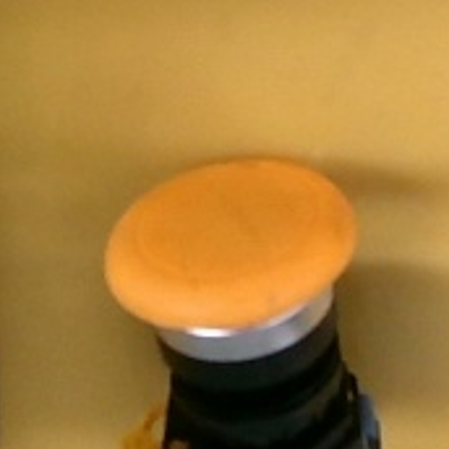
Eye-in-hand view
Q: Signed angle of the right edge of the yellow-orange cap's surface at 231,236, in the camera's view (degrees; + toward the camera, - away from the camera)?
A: 8
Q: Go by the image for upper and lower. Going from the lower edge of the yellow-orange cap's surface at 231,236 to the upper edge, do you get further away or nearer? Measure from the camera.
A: further away
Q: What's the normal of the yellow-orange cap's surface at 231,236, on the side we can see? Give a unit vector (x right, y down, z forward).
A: [-0.10, -0.71, -0.70]
